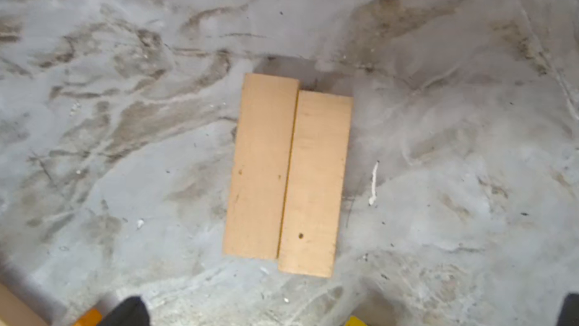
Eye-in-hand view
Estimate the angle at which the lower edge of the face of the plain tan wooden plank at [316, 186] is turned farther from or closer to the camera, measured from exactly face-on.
11 deg farther
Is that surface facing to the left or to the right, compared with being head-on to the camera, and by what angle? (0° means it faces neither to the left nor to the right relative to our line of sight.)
3 deg left
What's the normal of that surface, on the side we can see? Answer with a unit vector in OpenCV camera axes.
[-0.12, 0.15, -0.98]
